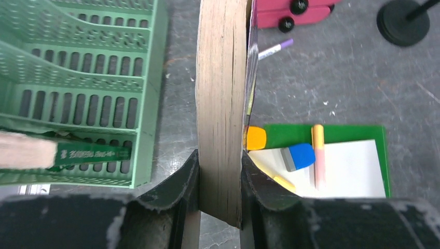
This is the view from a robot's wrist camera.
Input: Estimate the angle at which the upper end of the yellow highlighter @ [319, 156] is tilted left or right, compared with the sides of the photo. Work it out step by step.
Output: Ends: upper [318, 124]; lower [320, 190]
Result: 2 degrees left
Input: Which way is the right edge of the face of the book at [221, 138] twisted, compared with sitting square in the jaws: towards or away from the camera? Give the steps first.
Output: Normal (right, down, forward): [-0.30, 0.17, -0.94]
Line between the fingertips: [1.00, -0.01, -0.01]
Result: towards
